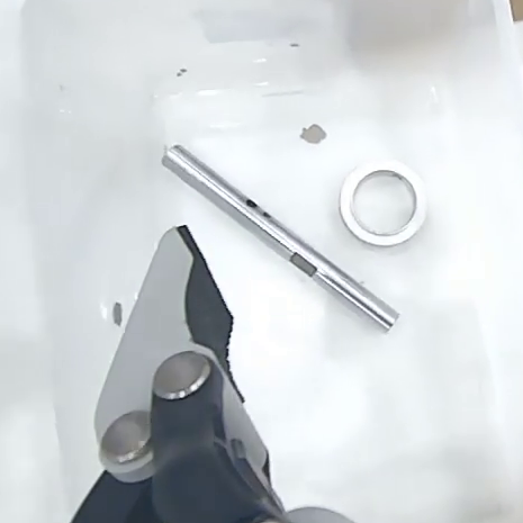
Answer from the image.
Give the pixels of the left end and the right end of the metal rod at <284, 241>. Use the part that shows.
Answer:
<164, 151> and <394, 323>
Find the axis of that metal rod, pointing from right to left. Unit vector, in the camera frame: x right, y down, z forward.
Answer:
[-0.78, -0.62, 0.10]
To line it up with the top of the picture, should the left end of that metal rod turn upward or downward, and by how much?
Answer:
turn it 37 degrees downward
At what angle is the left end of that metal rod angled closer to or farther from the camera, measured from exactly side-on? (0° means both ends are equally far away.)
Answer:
6 degrees farther from the camera
